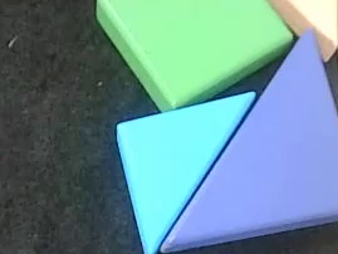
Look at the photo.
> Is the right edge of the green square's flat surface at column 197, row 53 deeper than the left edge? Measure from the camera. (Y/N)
Y
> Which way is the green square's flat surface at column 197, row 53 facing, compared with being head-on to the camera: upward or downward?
Up
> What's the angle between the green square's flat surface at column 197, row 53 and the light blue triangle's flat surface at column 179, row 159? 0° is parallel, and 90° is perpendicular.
1 deg
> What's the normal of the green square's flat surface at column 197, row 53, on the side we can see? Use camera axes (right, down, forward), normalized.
[0.15, -0.40, -0.90]
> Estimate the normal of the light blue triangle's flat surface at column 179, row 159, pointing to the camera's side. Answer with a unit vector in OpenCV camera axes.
[0.13, -0.39, -0.91]
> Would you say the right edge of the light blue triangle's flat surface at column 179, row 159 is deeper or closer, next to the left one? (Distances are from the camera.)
Deeper
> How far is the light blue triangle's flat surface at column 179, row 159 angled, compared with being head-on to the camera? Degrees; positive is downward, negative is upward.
-20
